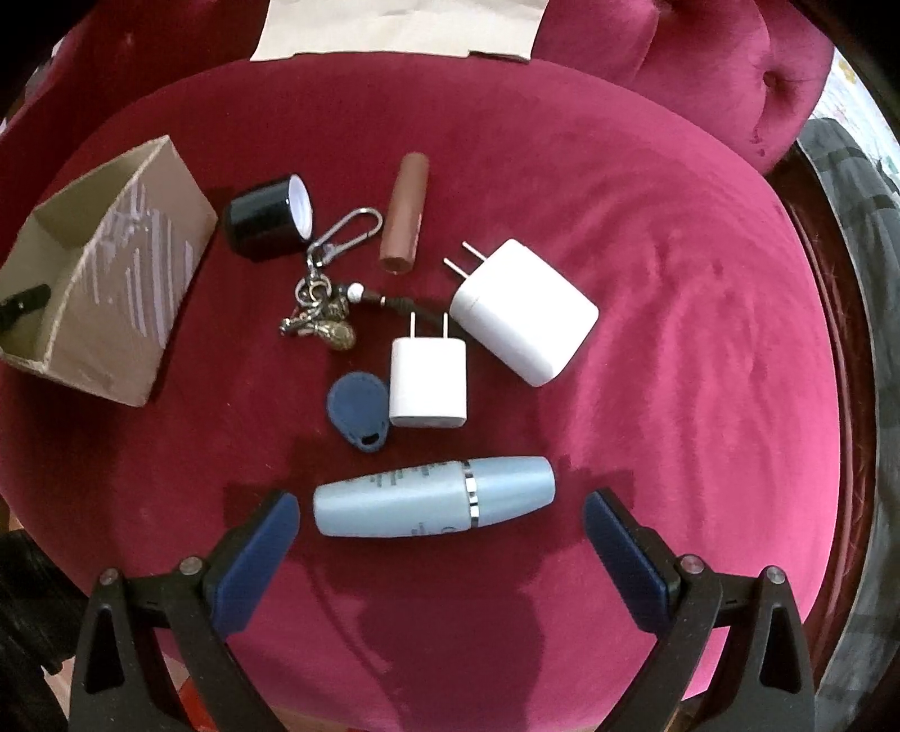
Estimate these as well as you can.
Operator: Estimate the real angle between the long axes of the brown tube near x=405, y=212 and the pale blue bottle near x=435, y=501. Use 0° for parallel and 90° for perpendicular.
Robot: 76°
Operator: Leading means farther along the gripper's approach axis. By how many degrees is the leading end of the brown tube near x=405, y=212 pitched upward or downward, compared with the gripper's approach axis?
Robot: upward by 64°
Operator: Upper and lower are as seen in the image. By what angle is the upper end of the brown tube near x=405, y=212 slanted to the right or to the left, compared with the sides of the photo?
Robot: to the right by 11°
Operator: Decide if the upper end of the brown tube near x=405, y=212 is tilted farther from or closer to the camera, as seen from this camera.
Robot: farther from the camera
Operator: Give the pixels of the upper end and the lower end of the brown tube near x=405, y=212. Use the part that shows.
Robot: x=417, y=152 and x=394, y=273
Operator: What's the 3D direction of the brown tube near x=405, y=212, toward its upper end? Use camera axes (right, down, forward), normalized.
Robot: x=0.08, y=-0.96, z=0.26
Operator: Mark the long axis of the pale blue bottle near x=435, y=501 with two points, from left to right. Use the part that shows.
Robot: x=313, y=516 and x=554, y=477
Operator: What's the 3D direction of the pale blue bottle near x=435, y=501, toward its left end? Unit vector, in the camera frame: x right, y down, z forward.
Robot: x=-0.98, y=0.14, z=-0.11
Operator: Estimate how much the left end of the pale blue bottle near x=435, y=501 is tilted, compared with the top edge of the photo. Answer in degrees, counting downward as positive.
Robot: 9
